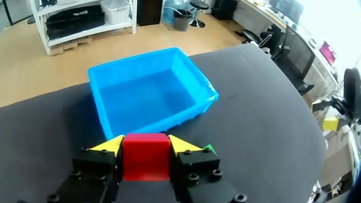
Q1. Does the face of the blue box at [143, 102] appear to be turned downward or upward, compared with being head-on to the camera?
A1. up

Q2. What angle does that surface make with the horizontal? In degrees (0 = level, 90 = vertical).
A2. 2°

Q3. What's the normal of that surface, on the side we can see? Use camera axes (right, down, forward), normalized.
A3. (0.28, -0.53, -0.80)

